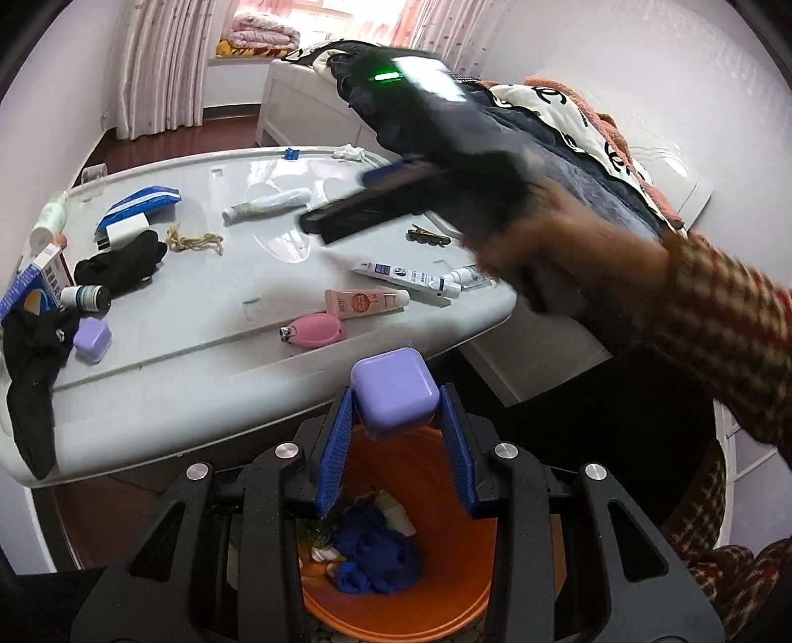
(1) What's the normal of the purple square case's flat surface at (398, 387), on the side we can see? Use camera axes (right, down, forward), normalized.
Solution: x=0.05, y=-0.63, z=-0.78
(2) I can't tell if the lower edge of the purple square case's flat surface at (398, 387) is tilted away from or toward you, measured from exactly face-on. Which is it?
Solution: Toward
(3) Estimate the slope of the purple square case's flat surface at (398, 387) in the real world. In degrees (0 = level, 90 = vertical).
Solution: 15 degrees
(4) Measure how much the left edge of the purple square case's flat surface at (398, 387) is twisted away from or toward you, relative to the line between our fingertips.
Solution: 2 degrees toward
